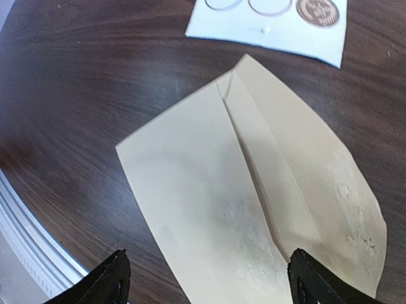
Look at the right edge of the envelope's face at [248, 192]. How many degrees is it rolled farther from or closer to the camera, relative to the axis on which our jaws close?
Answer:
17 degrees closer
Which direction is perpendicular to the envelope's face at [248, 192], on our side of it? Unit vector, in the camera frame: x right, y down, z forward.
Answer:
[-0.31, -0.01, -0.95]
